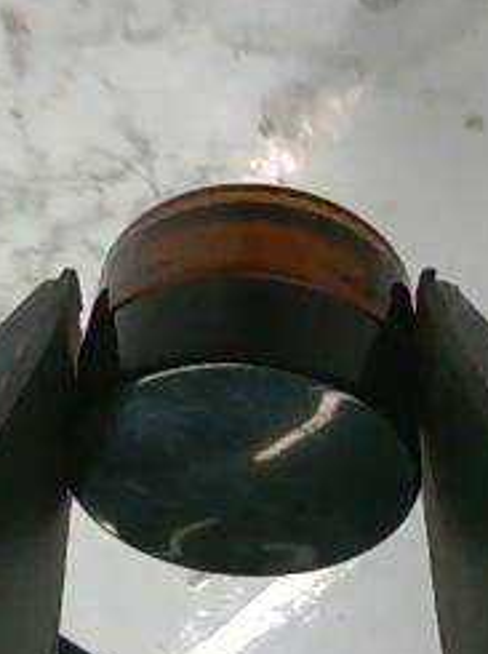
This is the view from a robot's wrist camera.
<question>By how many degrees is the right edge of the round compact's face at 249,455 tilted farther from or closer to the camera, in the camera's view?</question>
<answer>closer by 3 degrees</answer>
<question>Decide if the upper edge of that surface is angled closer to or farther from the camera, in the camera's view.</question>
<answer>closer</answer>
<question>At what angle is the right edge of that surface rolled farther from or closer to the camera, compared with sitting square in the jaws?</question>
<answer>closer by 2 degrees</answer>
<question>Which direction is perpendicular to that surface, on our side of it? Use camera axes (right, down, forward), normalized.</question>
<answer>[-0.04, 0.67, -0.74]</answer>
